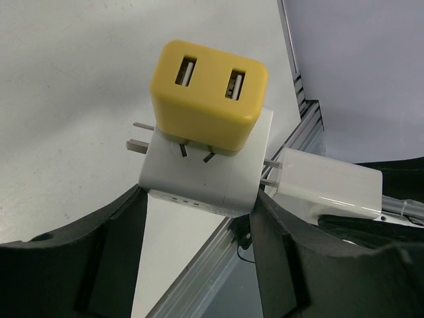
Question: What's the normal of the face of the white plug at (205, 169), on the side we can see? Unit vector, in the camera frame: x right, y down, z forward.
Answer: [0.08, -0.17, -0.98]

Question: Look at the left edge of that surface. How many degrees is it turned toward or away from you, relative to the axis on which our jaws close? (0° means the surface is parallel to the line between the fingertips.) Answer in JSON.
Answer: {"direction": "toward", "degrees": 5}

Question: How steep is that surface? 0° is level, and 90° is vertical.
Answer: 45°.

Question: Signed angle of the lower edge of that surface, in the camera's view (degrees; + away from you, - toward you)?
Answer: -8

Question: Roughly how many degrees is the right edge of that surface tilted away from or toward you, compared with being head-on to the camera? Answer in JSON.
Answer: {"direction": "away", "degrees": 3}

